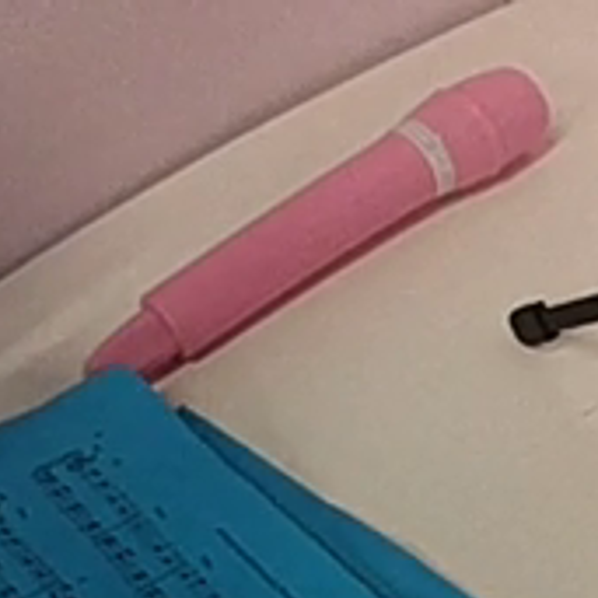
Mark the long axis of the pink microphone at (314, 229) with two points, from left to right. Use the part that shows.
(95, 381) and (542, 91)
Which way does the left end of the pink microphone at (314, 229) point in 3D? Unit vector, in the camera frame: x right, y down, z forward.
(-0.78, 0.55, -0.31)
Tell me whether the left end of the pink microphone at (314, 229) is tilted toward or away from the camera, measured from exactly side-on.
Toward.
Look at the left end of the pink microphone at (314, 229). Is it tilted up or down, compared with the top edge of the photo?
Down.
